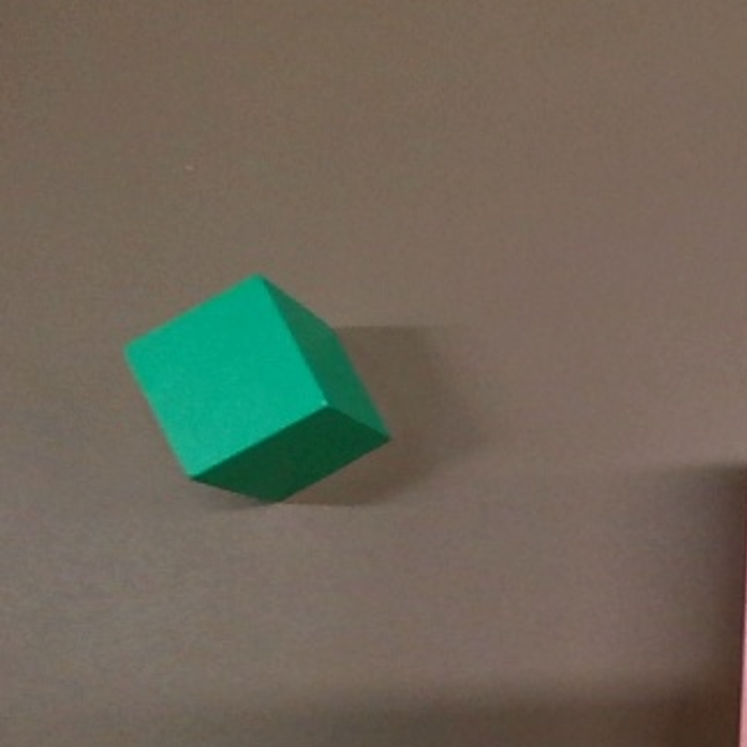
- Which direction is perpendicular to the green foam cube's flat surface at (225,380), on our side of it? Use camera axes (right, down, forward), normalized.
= x=-0.36, y=-0.24, z=-0.90
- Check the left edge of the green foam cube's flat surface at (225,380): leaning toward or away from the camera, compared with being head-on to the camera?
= Away
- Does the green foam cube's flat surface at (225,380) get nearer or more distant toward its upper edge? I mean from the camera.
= More distant
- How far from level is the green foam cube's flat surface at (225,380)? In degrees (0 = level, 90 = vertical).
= 2 deg
